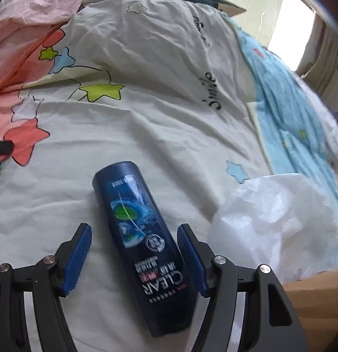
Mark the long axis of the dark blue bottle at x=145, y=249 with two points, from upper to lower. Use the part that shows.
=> x=113, y=164 and x=180, y=330
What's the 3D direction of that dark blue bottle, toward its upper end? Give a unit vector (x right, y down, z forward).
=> x=-0.44, y=-0.82, z=0.37
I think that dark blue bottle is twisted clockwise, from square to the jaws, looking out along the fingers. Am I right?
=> no
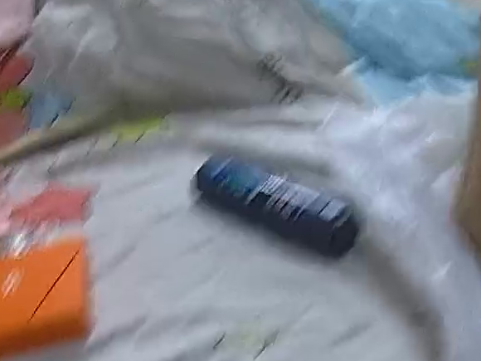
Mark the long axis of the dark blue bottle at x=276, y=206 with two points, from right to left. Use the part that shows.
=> x=356, y=241 and x=195, y=173
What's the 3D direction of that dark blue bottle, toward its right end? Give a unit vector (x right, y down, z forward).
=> x=0.72, y=0.29, z=-0.63
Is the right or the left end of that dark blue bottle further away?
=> the left end
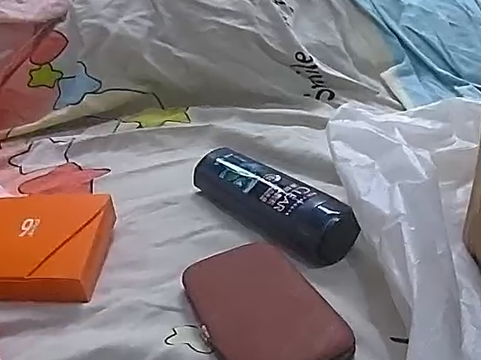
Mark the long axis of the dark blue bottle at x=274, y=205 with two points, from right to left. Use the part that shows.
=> x=349, y=252 and x=198, y=160
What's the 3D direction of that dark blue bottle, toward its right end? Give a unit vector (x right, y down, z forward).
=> x=0.60, y=0.35, z=-0.72
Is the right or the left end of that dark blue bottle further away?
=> the left end
